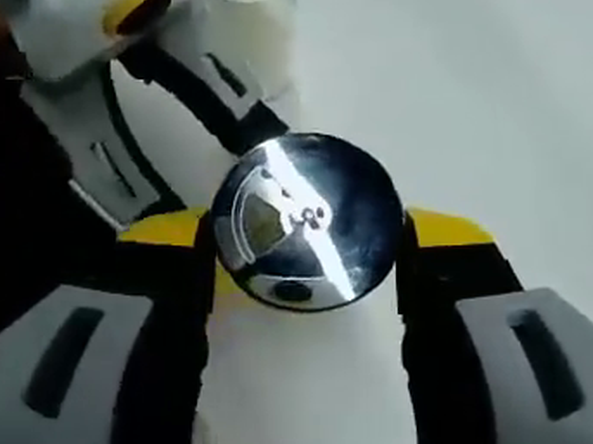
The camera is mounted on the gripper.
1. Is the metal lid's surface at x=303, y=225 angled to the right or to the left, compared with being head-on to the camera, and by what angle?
2° right.
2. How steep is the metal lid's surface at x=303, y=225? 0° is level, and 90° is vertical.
0°.
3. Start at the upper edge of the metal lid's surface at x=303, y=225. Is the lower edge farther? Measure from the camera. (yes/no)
No.
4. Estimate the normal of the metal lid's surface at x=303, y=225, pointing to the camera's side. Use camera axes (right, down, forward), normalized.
[0.02, -0.21, -0.98]
